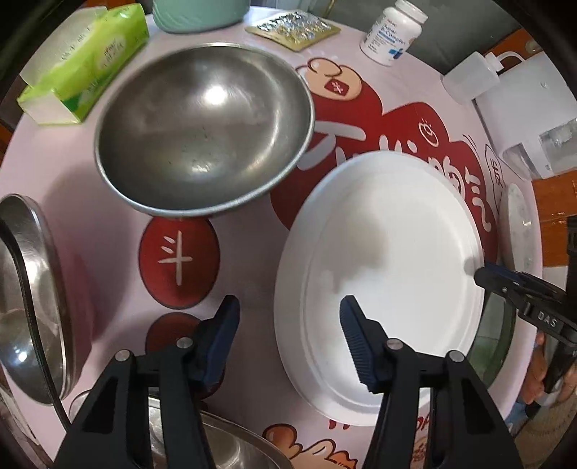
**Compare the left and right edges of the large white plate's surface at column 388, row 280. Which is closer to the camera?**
Left.

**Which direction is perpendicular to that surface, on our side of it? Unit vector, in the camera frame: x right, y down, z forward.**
[0.23, -0.13, -0.97]

